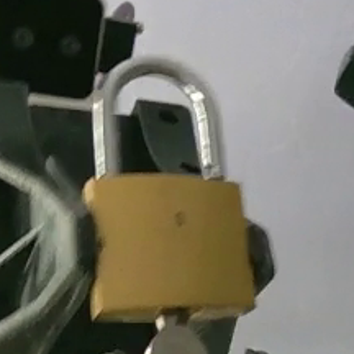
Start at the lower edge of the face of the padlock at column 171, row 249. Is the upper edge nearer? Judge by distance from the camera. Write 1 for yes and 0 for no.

0

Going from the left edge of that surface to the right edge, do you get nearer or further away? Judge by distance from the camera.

further away

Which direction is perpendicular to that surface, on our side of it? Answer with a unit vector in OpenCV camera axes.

[0.32, -0.40, -0.86]

